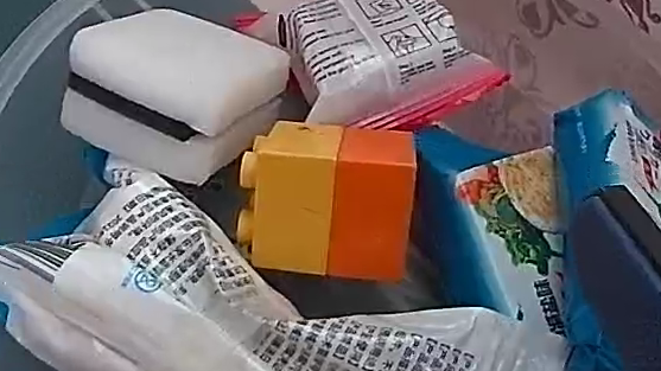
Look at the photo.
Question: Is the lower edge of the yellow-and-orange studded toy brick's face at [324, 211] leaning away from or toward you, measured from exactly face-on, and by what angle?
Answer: 18 degrees away.

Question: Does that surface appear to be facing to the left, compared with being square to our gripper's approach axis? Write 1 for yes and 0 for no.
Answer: 1

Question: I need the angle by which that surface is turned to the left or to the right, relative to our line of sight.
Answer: 4 degrees left.

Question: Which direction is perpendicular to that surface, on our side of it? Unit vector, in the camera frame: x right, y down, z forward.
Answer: x=-0.05, y=0.28, z=-0.96

